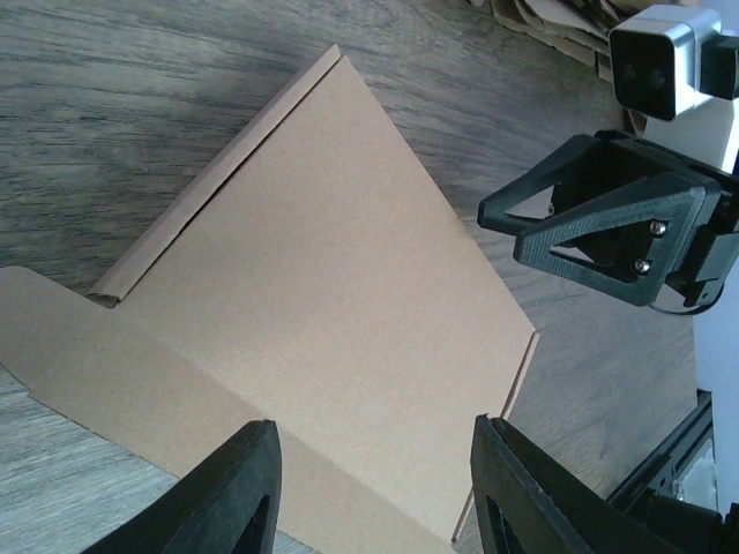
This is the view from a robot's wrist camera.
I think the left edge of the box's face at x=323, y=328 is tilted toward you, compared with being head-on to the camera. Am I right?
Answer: Yes.
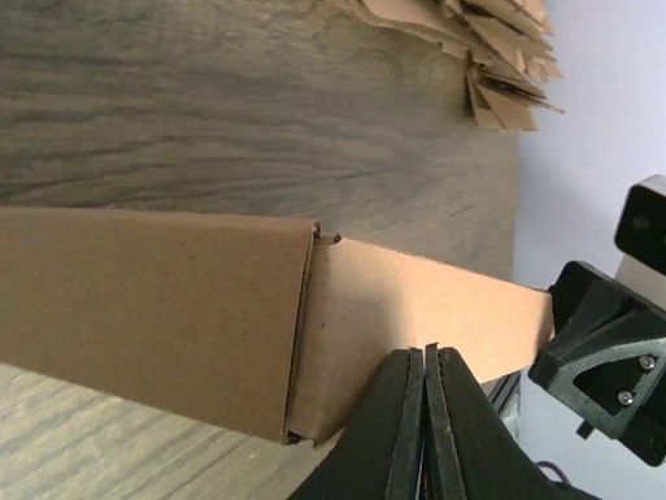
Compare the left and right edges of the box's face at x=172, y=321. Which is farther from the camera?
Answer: The left edge.
